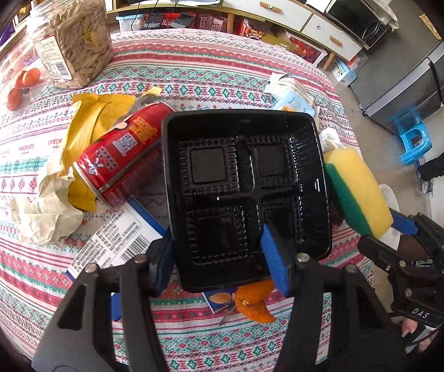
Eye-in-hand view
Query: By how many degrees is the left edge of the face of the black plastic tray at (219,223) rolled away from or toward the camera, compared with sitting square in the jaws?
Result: toward by 7 deg
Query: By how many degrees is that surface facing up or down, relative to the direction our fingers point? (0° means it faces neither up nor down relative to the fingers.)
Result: up by 22 deg
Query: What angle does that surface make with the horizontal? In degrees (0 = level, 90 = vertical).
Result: 13 deg
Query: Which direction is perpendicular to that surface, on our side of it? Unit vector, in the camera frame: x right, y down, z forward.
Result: x=0.14, y=-0.08, z=-0.99
